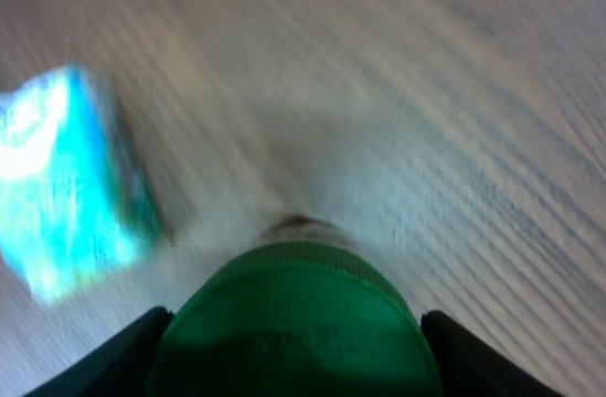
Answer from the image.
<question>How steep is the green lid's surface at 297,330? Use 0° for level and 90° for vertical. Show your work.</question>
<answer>Normal (right, down, forward): (-0.01, -0.05, -1.00)
Up: (0.03, 0.02, -1.00)
Result: 4 deg</answer>
